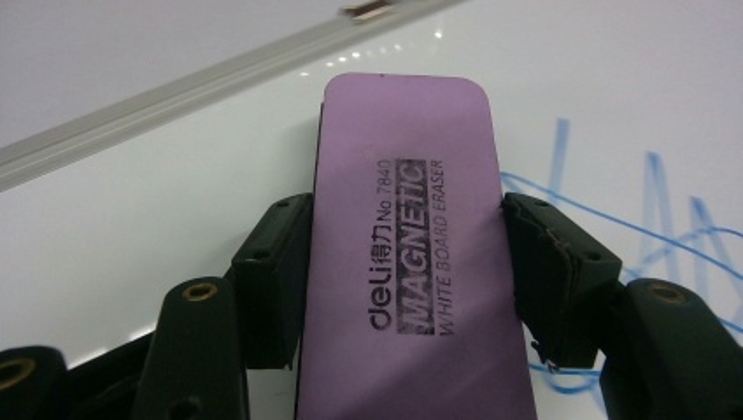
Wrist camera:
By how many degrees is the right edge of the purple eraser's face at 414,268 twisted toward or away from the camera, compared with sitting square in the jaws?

3° away

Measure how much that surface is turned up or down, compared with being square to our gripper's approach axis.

42° up

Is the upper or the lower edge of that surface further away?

upper

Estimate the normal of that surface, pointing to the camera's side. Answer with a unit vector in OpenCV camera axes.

x=0.05, y=-0.41, z=-0.91

